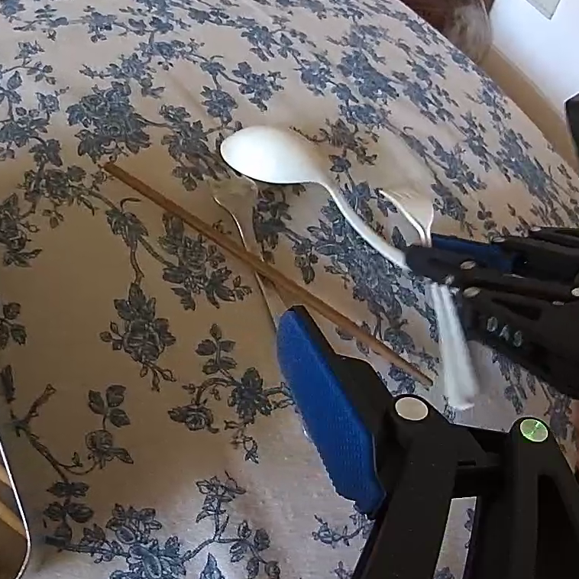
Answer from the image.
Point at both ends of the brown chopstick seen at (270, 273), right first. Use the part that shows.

(432, 384) and (105, 162)

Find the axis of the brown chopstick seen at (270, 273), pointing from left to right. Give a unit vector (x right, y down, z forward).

[0.83, 0.56, 0.07]

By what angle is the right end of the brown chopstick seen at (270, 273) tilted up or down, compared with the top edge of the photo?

34 degrees down

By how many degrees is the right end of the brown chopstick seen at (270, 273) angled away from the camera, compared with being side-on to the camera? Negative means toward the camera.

1

